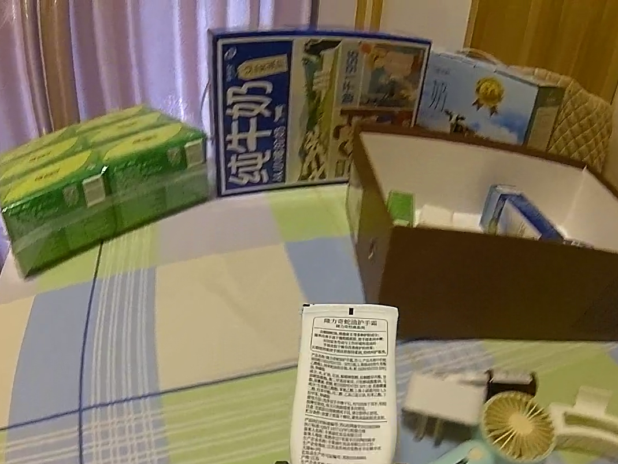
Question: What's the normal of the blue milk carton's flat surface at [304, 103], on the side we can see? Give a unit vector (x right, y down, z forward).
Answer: (0.30, 0.54, -0.79)

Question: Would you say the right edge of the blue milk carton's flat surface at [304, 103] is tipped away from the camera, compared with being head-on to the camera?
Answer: Yes.

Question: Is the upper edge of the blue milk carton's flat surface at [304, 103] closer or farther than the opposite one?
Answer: Closer.

